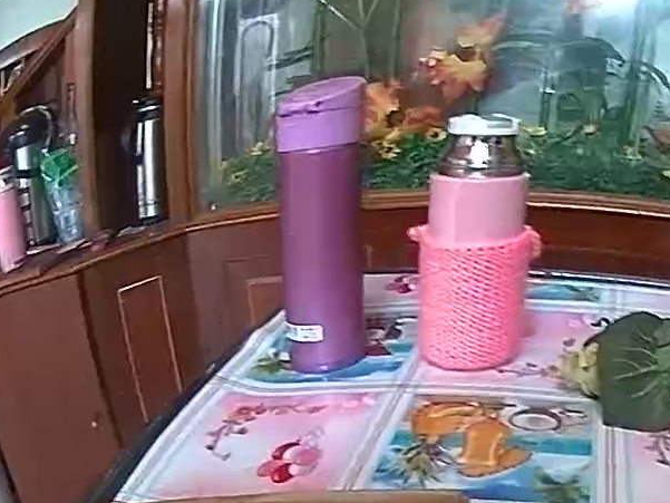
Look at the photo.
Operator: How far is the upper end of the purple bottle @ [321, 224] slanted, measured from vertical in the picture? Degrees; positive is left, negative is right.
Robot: 1
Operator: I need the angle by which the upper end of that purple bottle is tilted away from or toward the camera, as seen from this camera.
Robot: 12° toward
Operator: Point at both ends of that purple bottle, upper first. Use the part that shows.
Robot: [324, 78] and [328, 371]
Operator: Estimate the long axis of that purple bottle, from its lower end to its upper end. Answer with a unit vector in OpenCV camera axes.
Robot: (-0.07, -0.97, -0.23)
